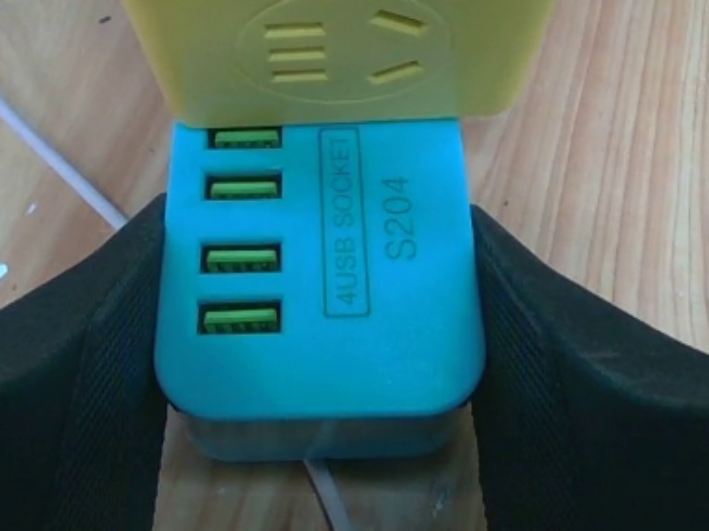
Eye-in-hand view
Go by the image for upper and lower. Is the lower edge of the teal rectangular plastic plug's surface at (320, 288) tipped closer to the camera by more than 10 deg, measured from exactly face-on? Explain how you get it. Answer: Normal (right, down, forward): [0.01, -0.34, -0.94]
Result: yep
